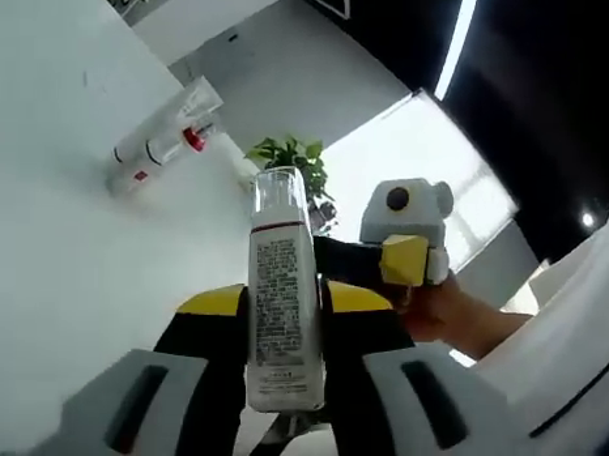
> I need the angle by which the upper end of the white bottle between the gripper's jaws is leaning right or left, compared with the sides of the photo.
left by 2 degrees
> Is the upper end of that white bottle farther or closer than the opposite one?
farther
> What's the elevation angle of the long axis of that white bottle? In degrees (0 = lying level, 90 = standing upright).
21 degrees
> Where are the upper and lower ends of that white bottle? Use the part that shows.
<278, 167> and <287, 413>
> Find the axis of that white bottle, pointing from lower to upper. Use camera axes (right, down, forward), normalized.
(-0.08, -0.88, 0.47)
